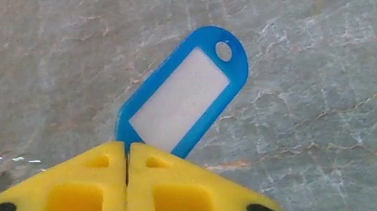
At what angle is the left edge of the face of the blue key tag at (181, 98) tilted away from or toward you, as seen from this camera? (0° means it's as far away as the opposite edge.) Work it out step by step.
Normal (right, down, forward): x=0.07, y=-0.12, z=-0.99
Result: Toward me by 3 degrees.
